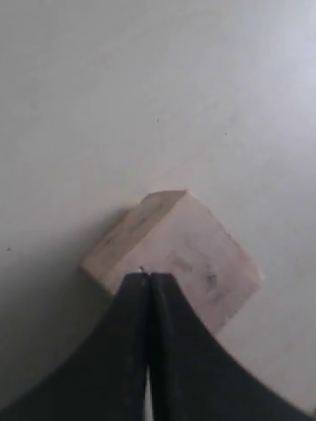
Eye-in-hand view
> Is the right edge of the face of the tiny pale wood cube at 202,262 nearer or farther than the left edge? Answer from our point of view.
farther
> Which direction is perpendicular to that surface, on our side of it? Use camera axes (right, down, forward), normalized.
[0.45, -0.12, -0.89]
